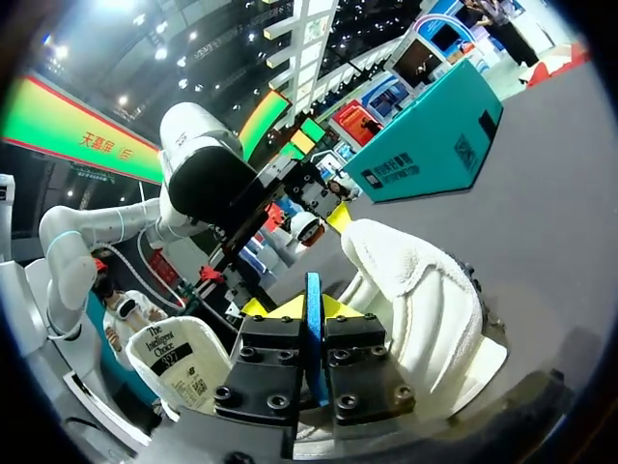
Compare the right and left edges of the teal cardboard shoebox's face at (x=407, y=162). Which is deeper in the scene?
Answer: left
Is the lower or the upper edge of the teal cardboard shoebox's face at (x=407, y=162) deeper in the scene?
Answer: lower
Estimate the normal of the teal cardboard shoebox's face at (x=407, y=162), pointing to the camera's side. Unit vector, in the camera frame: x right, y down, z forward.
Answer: x=-0.70, y=0.71, z=-0.03
